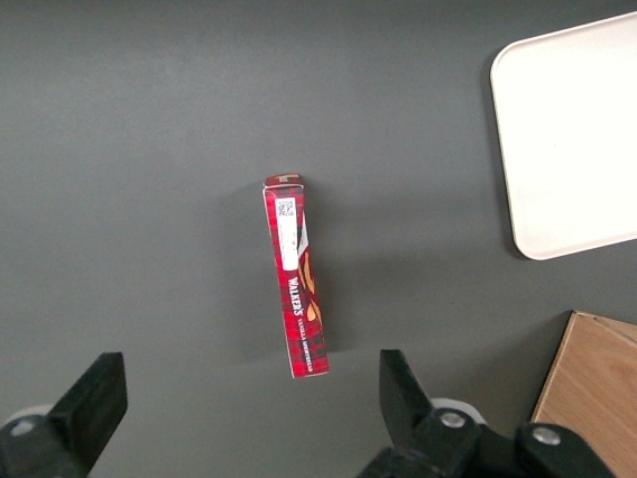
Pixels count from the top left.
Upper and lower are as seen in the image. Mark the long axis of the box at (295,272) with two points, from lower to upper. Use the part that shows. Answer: (310,375) and (281,175)
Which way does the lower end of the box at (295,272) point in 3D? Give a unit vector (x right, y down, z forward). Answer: x=0.13, y=0.97, z=0.23
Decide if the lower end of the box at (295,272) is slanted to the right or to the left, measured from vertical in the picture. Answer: to the right
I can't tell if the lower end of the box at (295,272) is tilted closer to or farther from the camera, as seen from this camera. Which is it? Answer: farther from the camera
